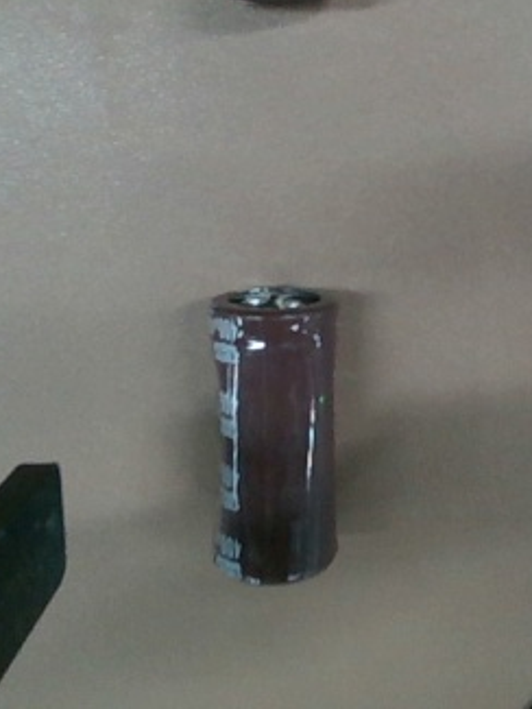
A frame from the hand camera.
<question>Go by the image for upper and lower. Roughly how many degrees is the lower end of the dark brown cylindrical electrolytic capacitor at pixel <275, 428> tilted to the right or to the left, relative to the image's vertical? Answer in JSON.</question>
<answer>{"direction": "none", "degrees": 0}</answer>
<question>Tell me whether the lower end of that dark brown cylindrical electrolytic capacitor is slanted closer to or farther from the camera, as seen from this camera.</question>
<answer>Farther.</answer>
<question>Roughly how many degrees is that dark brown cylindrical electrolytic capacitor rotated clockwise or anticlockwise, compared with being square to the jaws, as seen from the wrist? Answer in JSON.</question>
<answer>{"direction": "clockwise", "degrees": 2}</answer>
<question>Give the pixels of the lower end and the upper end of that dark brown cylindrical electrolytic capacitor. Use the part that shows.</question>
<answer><274, 582> and <276, 286></answer>
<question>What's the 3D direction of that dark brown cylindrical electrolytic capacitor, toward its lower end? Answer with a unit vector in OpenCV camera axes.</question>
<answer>(0.01, 0.97, 0.26)</answer>
